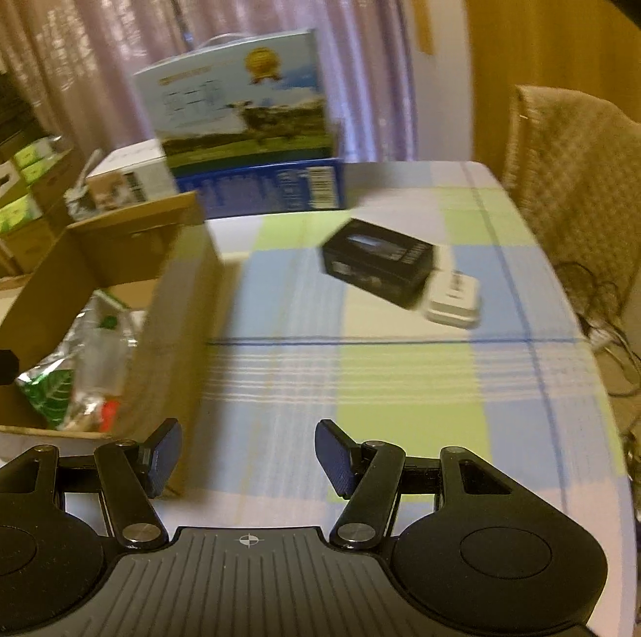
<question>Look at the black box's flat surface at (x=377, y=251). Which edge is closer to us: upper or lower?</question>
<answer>lower</answer>
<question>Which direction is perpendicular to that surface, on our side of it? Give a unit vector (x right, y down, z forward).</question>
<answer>[-0.11, -0.66, -0.74]</answer>
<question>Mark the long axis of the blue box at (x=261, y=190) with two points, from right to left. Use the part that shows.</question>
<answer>(x=345, y=183) and (x=179, y=201)</answer>
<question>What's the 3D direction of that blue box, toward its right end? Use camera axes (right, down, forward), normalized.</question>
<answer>[0.99, 0.01, -0.16]</answer>
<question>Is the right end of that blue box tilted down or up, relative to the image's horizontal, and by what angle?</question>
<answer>up by 6°</answer>
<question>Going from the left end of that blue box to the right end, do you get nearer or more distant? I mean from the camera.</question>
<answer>nearer</answer>
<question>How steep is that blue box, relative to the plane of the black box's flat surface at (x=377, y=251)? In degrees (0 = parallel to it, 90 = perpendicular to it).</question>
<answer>0°</answer>
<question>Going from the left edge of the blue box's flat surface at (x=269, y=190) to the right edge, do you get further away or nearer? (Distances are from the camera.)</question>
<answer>nearer</answer>
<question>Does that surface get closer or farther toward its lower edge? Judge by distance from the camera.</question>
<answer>farther</answer>
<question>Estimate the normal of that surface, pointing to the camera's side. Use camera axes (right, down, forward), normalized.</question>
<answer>[-0.11, 0.74, -0.67]</answer>
